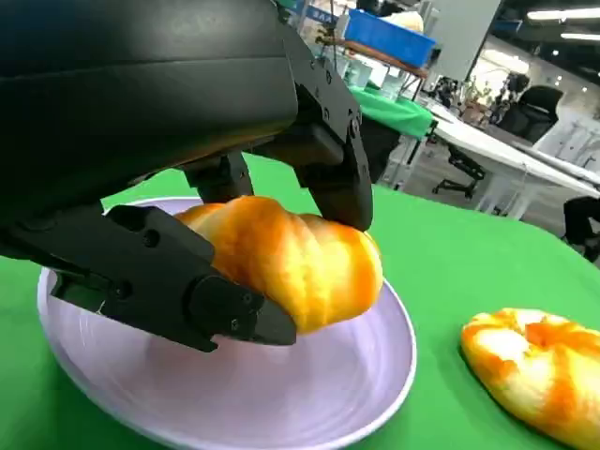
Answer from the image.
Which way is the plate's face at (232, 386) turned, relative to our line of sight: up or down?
up
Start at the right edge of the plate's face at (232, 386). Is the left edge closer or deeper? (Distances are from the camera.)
closer
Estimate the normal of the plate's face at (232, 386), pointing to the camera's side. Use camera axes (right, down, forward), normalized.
x=0.29, y=-0.86, z=-0.43
